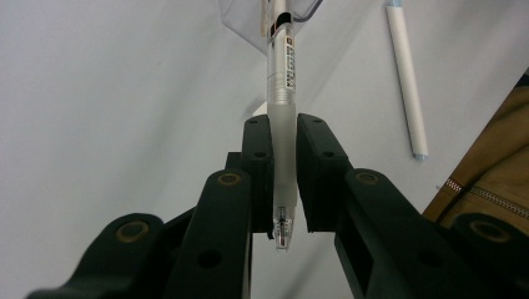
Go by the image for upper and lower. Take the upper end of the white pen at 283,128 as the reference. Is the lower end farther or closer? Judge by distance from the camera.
closer
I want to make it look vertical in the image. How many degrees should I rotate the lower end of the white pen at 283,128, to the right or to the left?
turn it left by 2 degrees
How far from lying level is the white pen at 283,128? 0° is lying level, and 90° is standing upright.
15 degrees
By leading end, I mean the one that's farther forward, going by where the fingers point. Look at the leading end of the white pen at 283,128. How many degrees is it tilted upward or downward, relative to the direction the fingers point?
up by 66 degrees
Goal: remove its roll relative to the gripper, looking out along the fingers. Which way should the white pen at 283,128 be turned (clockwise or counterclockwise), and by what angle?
turn it CW by 2 degrees
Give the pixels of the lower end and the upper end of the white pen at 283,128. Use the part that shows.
287,248 and 278,0
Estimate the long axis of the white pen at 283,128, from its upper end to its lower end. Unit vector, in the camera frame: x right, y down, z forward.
x=0.03, y=0.99, z=-0.11
